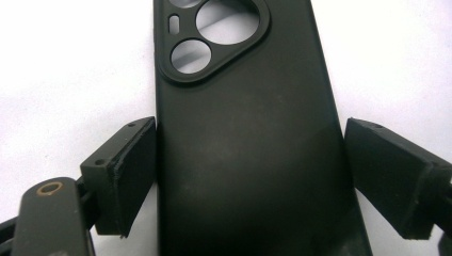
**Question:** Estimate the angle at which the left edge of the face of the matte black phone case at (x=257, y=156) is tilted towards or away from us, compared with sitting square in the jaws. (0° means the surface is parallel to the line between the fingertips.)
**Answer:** 2 degrees away

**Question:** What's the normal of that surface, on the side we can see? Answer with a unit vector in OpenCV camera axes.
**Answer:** [-0.03, -0.22, -0.97]

